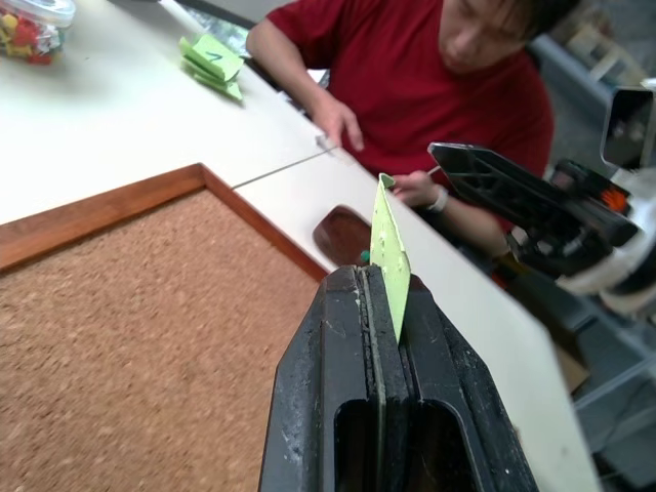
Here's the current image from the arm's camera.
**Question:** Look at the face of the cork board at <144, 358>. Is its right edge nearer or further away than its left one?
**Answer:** further away

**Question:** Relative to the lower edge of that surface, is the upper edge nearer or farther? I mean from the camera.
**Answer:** farther

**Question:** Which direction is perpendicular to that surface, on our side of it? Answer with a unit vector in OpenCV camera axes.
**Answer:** [0.60, -0.66, -0.46]

